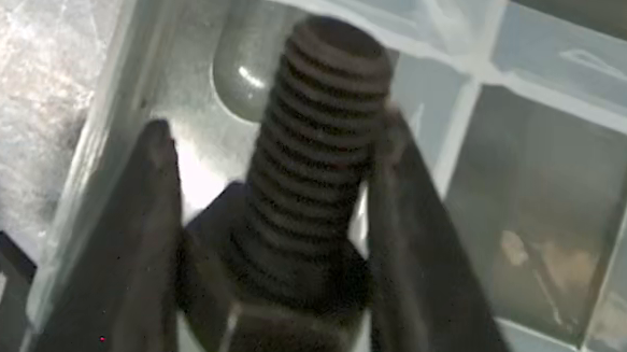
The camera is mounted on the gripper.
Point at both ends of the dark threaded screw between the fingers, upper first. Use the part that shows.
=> [346, 23] and [272, 300]
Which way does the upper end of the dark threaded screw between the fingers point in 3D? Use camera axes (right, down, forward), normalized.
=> [0.30, -0.89, -0.33]
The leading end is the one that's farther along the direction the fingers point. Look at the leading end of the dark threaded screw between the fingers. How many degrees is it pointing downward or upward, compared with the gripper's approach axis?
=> 57 deg upward
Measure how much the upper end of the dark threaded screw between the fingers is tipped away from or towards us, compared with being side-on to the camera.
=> 18 deg towards us
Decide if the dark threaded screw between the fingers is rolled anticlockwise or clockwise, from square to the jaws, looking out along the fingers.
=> clockwise
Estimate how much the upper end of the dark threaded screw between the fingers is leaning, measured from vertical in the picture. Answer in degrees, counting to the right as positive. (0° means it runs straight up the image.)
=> 15
